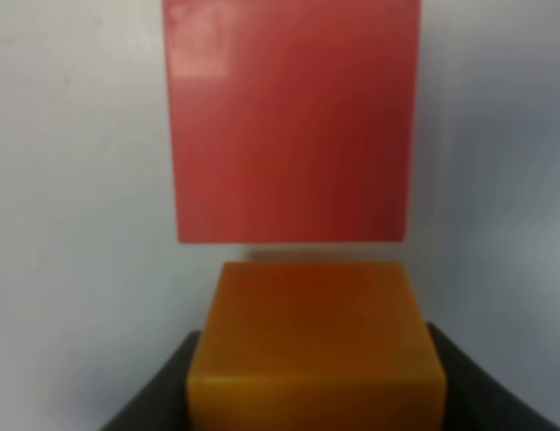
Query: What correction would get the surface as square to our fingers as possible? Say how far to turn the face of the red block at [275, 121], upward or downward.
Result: Turn it 6° down
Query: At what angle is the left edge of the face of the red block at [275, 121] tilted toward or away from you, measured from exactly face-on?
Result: 0°
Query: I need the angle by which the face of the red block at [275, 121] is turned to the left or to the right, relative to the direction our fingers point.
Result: 1° left
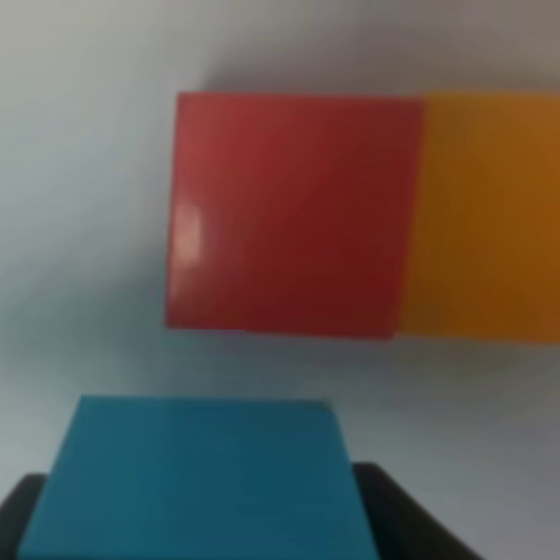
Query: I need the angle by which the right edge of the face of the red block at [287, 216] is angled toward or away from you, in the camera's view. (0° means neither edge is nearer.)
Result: 2° away
